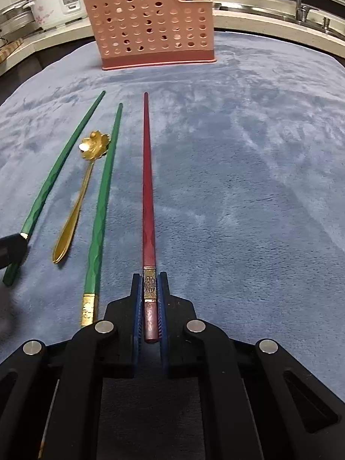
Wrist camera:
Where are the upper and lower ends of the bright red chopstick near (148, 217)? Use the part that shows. (145, 92) and (151, 342)
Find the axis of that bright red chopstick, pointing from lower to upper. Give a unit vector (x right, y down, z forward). x=-0.08, y=-0.84, z=0.54
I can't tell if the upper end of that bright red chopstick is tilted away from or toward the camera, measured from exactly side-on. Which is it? away from the camera
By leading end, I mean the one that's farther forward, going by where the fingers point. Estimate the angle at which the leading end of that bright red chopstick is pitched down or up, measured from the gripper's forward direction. up by 40 deg
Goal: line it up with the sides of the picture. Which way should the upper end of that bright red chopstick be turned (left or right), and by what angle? turn it right by 1 deg
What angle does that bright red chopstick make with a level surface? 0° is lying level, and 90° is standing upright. 3 deg
